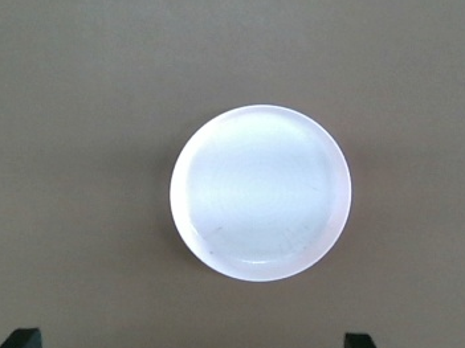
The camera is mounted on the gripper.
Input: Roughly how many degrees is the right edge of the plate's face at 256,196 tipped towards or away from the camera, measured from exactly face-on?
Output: away by 4 degrees
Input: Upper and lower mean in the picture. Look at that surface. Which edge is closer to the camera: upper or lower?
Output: upper
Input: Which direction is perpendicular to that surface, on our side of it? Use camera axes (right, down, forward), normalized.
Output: [0.02, 0.22, -0.98]
